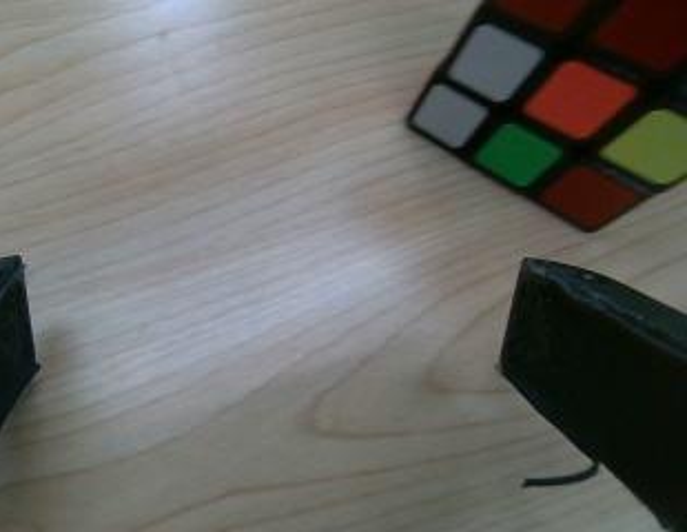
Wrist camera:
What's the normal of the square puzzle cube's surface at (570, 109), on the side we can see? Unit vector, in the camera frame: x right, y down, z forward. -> (-0.48, 0.69, -0.55)
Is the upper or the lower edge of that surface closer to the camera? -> The upper edge.
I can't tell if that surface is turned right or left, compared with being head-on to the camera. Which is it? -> Left.
